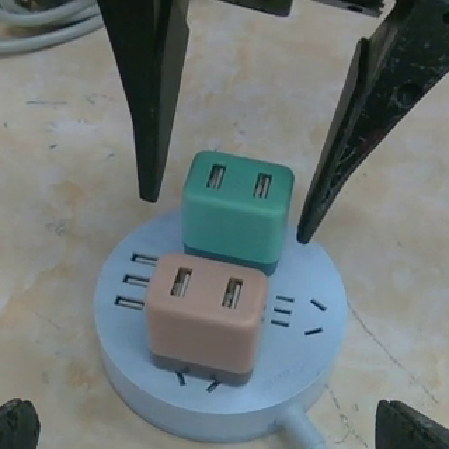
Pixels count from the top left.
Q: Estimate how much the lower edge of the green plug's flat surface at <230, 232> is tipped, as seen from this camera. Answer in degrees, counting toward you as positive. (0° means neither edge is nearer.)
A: -51
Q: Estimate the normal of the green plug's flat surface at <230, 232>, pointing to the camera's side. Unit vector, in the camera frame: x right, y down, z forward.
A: (-0.22, 0.76, -0.62)
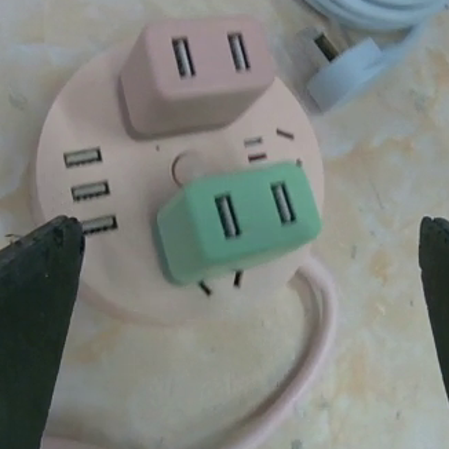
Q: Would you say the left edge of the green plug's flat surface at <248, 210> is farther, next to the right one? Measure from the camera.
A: No
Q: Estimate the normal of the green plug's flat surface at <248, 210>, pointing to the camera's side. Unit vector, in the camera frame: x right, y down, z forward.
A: (0.30, -0.15, -0.94)
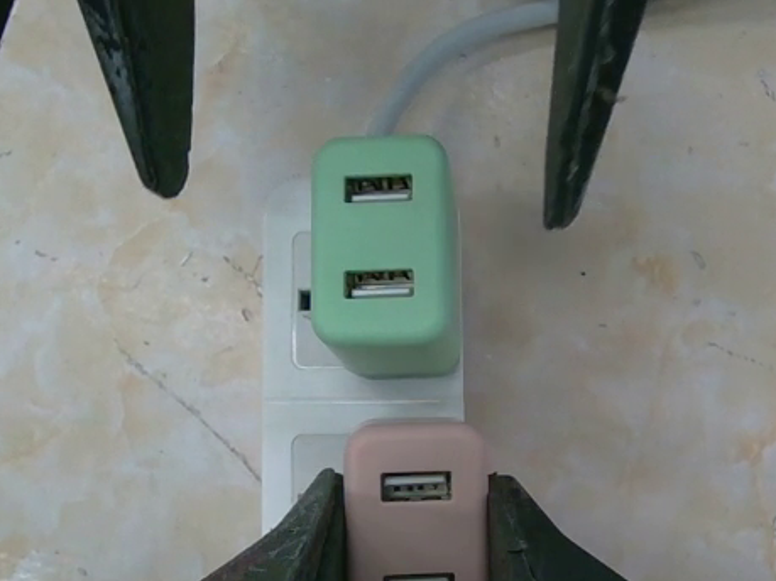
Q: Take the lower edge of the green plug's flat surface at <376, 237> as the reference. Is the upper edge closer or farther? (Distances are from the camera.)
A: Farther
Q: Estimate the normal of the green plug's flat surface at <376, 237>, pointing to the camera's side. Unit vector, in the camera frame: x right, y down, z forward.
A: (-0.10, -0.24, -0.97)
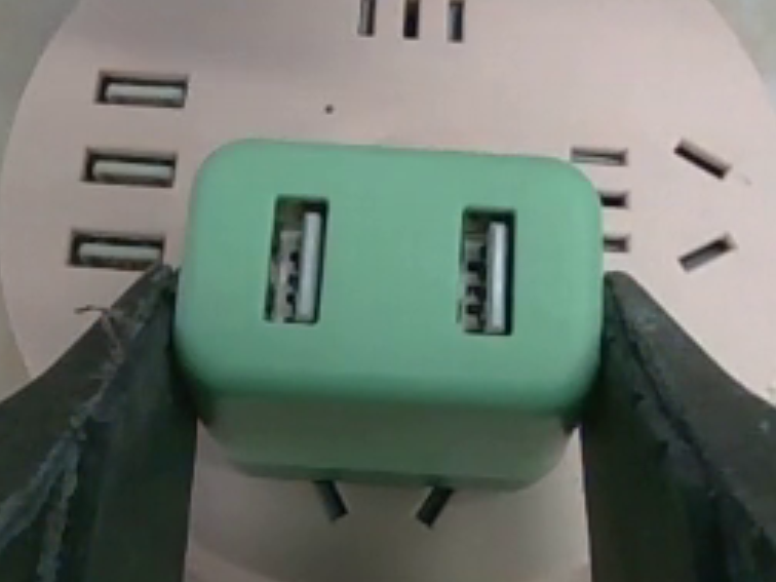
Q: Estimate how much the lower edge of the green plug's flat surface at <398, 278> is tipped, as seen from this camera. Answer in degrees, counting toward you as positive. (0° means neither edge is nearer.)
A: 17
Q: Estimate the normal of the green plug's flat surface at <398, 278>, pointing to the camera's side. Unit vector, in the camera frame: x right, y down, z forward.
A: (0.00, -0.28, -0.96)
